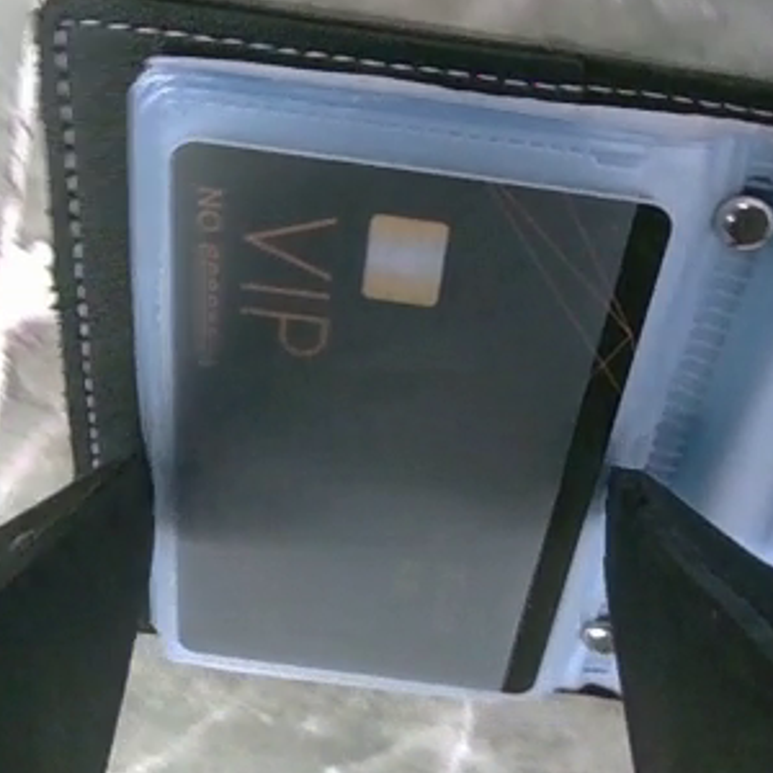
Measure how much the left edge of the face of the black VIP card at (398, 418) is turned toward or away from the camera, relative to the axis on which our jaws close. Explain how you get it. Normal (right, down, forward): [-0.08, 0.59, -0.80]
Line between the fingertips: [1.00, 0.00, -0.03]
Result: away by 3°
